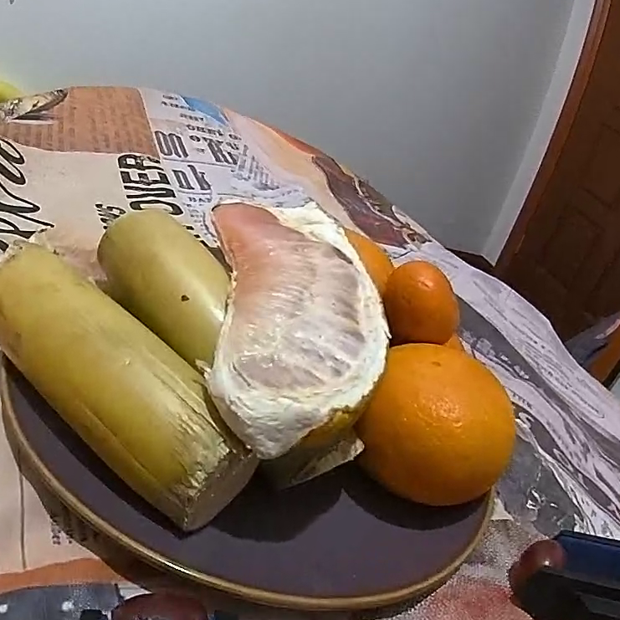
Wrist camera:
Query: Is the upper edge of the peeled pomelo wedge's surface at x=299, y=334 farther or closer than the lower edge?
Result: farther
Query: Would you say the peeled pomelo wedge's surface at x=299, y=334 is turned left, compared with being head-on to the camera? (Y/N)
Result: N
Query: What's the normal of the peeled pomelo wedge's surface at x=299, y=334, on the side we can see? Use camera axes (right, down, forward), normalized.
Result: x=0.28, y=-0.72, z=-0.64
